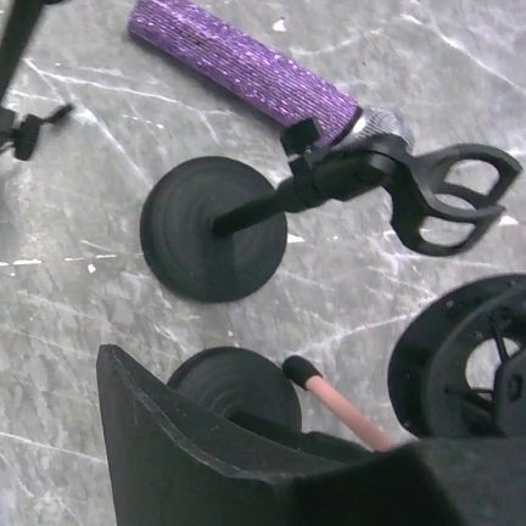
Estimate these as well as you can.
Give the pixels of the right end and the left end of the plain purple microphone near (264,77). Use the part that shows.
(409,150) and (132,12)

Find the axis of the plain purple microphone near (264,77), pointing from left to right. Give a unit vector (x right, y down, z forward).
(0.83, 0.48, 0.29)

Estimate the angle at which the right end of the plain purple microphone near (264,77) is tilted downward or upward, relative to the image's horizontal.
27° downward.

